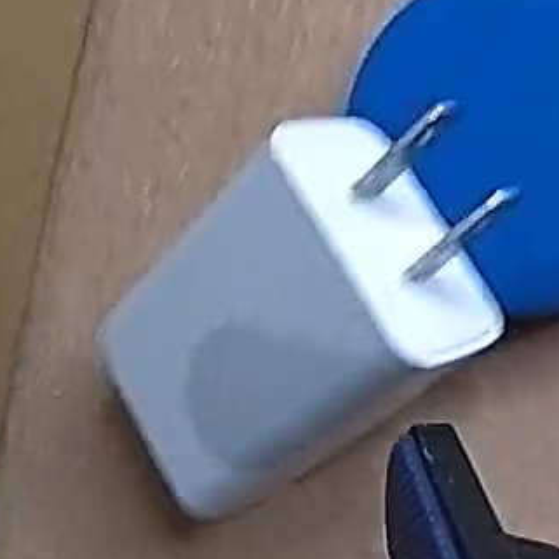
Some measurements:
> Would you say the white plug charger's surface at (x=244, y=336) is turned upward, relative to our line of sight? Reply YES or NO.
NO
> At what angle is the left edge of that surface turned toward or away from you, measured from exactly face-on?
42° away
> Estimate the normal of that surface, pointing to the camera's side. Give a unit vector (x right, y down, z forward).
(-0.64, 0.14, -0.76)
